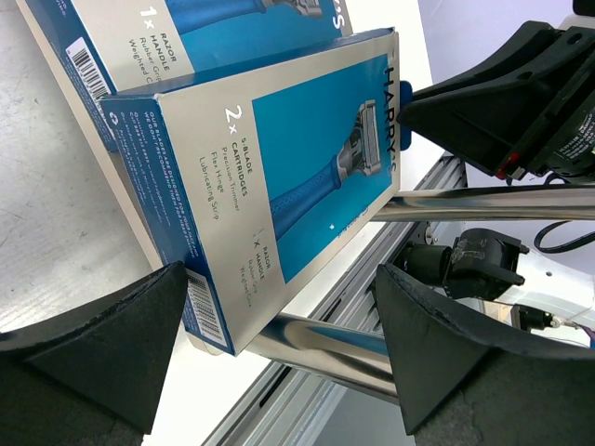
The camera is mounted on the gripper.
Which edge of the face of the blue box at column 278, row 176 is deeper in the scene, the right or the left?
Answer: Right.
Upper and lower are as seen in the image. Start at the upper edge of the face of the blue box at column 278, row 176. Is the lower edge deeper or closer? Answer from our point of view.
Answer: Deeper.
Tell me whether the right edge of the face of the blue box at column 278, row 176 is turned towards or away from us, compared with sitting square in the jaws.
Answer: Away.
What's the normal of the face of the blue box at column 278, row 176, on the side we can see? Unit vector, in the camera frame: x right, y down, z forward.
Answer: x=0.80, y=0.17, z=-0.58
